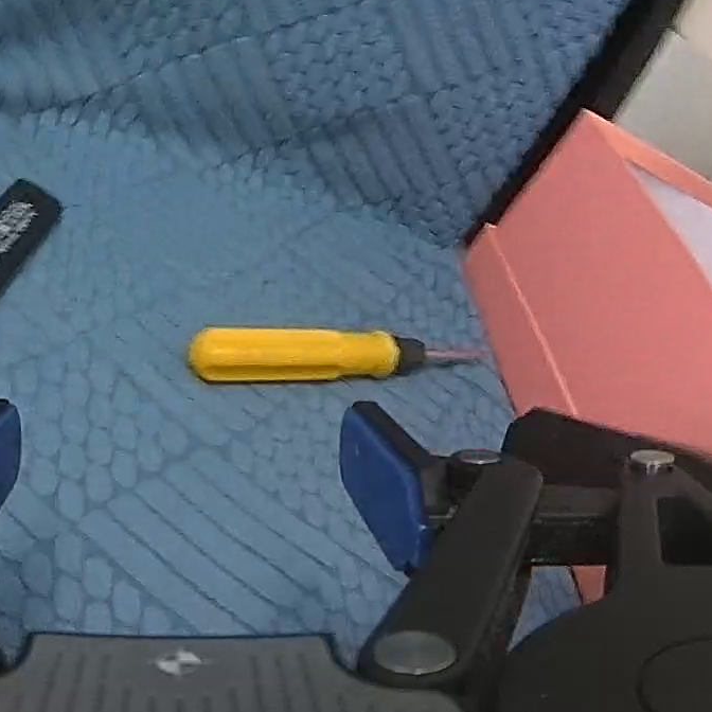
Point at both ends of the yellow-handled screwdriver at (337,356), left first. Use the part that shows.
(188,354) and (486,356)
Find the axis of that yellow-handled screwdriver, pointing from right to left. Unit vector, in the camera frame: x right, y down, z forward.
x=-0.73, y=-0.01, z=-0.68
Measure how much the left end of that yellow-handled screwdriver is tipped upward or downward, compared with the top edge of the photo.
0°
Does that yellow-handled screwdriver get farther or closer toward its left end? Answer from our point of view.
closer
